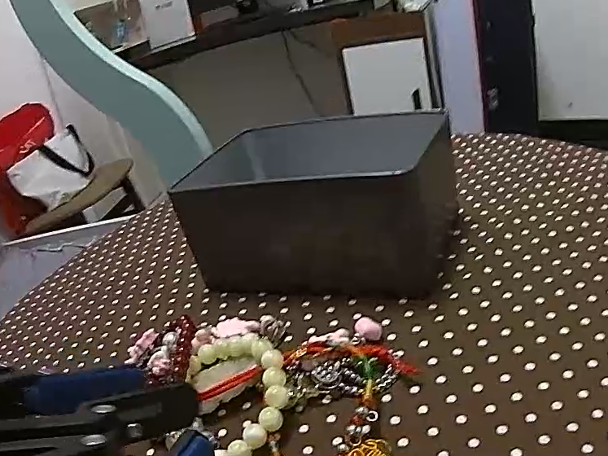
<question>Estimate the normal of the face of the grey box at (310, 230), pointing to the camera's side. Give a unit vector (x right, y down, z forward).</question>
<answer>[-0.39, 0.51, -0.77]</answer>
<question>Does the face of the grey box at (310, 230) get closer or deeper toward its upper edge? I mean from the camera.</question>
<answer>Closer</answer>
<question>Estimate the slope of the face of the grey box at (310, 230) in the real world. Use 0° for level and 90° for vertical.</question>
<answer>90 degrees</answer>
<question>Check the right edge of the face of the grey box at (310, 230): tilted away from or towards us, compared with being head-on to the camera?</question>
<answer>Towards us</answer>
